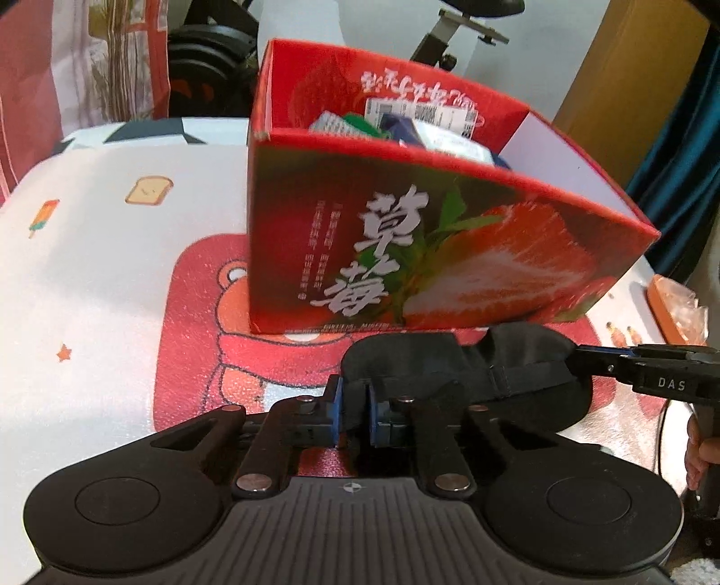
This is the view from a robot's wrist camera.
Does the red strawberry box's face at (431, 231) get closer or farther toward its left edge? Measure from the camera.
Closer

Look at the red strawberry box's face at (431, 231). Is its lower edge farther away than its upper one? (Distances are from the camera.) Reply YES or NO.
YES

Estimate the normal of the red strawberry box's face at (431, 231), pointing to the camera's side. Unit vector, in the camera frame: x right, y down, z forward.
x=0.18, y=0.78, z=-0.60

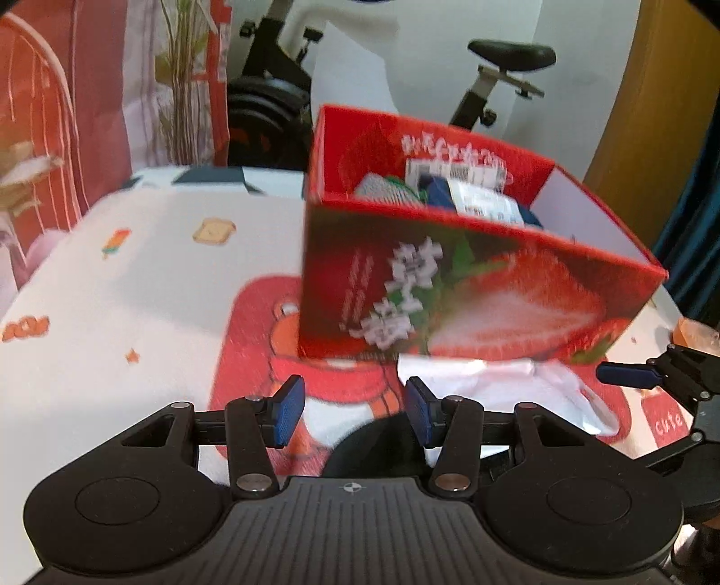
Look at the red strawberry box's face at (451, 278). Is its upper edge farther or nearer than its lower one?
Nearer

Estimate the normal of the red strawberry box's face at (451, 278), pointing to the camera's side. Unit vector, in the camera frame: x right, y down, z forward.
x=0.06, y=0.68, z=-0.73

